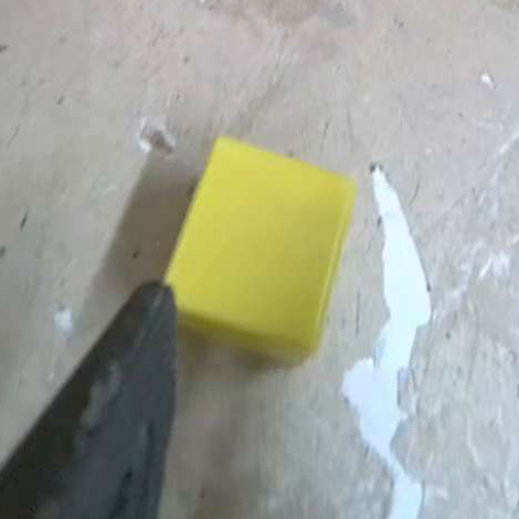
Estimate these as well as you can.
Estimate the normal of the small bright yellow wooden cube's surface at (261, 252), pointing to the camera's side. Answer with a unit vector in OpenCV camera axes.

(0.02, -0.18, -0.98)

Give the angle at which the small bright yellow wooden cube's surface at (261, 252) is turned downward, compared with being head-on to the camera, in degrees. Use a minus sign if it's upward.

-11

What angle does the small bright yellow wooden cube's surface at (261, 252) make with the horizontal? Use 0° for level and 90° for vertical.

0°.

